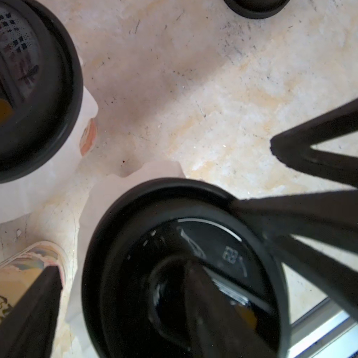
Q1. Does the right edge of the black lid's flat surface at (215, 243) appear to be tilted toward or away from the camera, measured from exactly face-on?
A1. Away.

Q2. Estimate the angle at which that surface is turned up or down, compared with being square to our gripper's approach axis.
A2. 34° up.

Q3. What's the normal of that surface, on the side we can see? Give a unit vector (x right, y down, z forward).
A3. [0.22, 0.01, -0.98]

